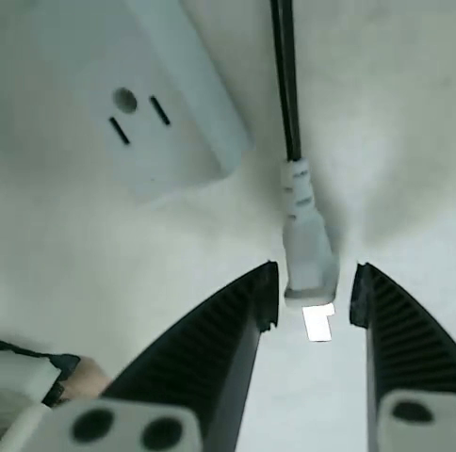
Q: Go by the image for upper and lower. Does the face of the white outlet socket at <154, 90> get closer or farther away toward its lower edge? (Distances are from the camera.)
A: farther away
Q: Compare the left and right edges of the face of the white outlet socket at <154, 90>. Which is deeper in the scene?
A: left
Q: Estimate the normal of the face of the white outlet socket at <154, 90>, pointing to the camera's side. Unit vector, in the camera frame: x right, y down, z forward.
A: [-0.30, 0.52, -0.80]
